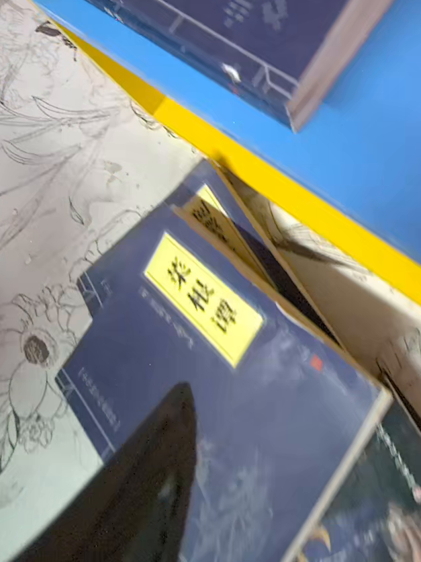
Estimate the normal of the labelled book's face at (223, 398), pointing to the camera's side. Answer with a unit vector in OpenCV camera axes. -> x=-0.53, y=-0.17, z=-0.83
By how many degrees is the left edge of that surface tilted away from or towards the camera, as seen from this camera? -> 30° away from the camera
